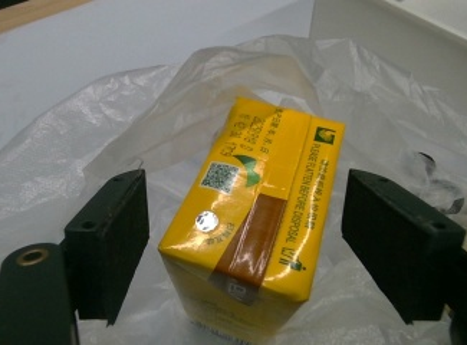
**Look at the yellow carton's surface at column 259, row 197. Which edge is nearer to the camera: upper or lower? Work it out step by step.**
Normal (right, down, forward): [0.05, -0.57, -0.82]
Result: Lower.

